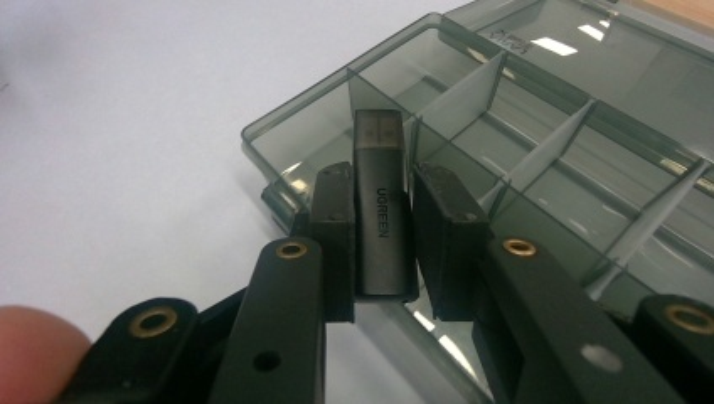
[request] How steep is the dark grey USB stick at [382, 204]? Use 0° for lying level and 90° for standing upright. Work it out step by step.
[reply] Ends: upper [376, 110]; lower [387, 299]
Axis, lower to upper (right, down, forward): [-0.02, -0.85, 0.52]
Up: [-0.07, -0.51, -0.86]
Result: 0°
